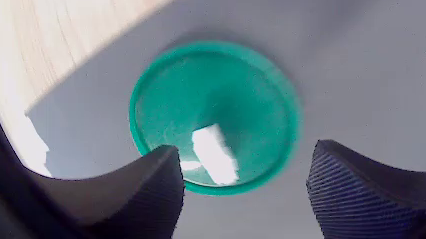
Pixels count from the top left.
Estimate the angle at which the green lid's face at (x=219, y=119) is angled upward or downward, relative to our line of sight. 18° down
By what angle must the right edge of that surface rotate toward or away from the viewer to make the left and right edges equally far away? 0°
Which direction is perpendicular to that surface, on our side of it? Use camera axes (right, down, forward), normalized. [-0.03, 0.31, -0.95]
